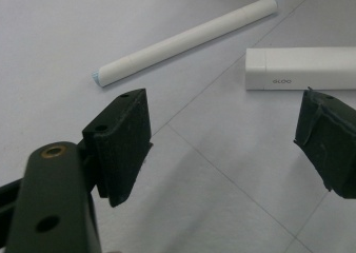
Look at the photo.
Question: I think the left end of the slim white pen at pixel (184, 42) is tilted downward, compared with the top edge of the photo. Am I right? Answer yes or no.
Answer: yes

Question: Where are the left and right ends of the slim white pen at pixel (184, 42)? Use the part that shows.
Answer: (94, 79) and (276, 4)

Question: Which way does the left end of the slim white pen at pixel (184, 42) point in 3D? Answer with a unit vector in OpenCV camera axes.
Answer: x=-0.91, y=0.42, z=0.02

